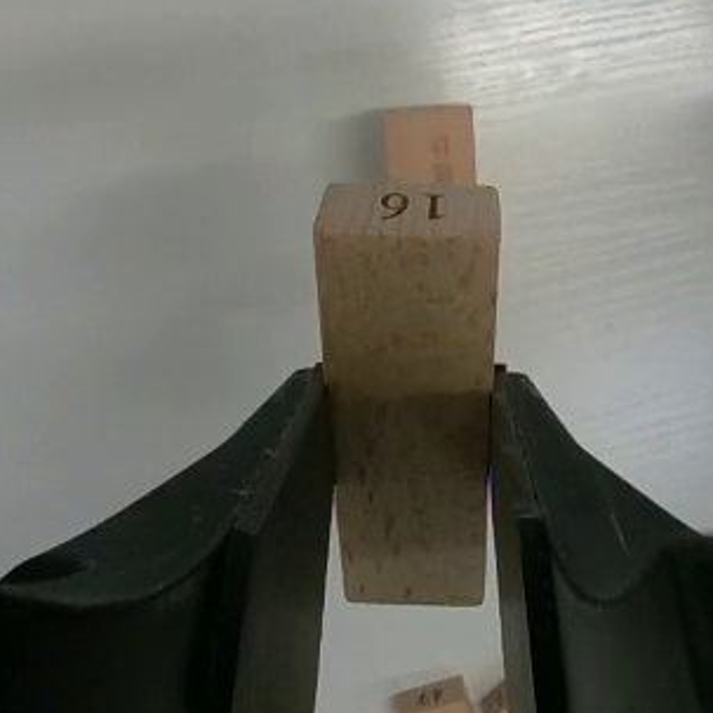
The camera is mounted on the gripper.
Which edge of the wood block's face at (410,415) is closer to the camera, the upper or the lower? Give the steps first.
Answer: Normal (right, down, forward): [-0.13, 0.58, -0.81]
Result: Upper.
